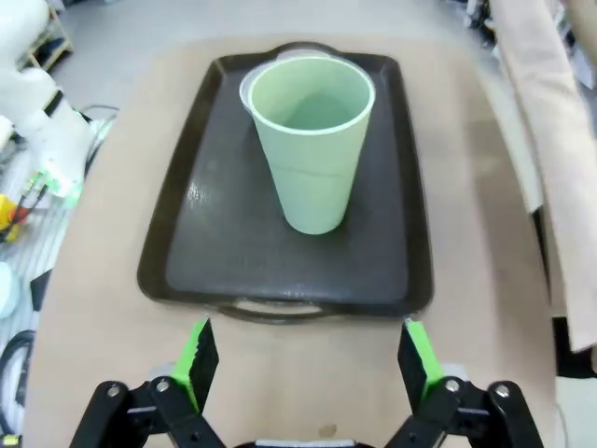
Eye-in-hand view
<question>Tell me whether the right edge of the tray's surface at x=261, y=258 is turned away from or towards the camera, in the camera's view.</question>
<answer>Towards</answer>
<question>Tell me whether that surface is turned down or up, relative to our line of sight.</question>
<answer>Up</answer>
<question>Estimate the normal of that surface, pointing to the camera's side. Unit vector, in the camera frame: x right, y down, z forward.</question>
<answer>[-0.08, -0.47, -0.88]</answer>
